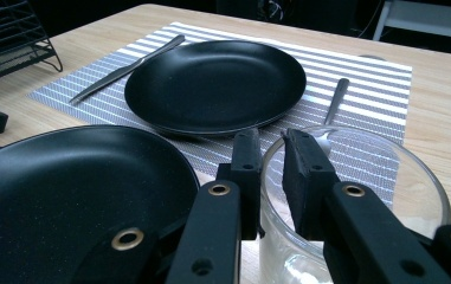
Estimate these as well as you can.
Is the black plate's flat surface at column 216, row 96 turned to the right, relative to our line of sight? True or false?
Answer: false
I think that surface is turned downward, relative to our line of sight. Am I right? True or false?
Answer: false
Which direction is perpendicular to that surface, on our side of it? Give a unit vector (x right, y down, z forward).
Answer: x=-0.09, y=-0.72, z=-0.69
